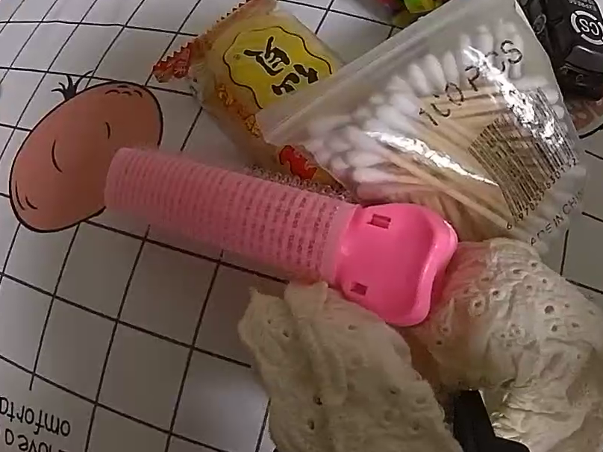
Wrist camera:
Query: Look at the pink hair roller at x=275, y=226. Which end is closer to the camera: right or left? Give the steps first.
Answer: Ends: right x=445, y=281; left x=106, y=173
Axis, left to right (right, down, forward): [0.89, 0.28, -0.36]
Result: the right end
